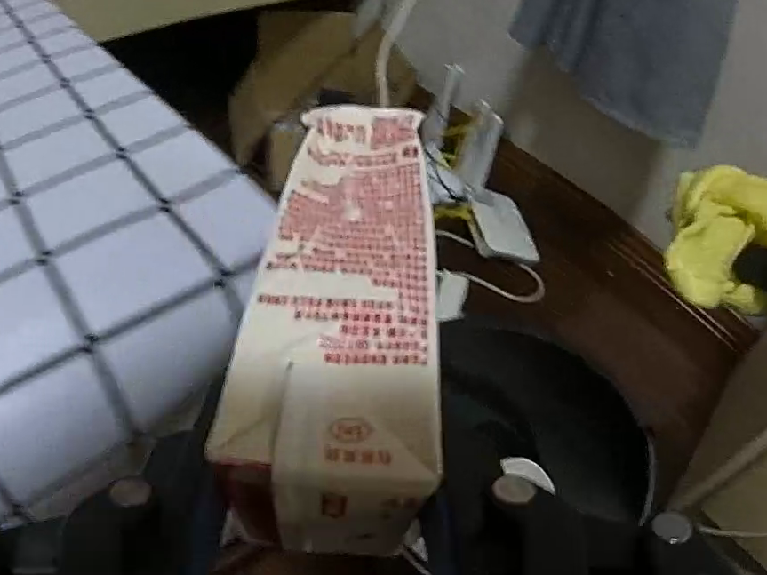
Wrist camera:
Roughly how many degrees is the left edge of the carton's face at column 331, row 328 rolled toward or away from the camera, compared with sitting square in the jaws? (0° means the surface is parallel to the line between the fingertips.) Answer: Away from the camera by 4 degrees.
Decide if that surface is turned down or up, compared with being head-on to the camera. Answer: Up.
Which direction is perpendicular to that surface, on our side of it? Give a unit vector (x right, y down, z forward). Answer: x=0.03, y=-0.66, z=-0.75
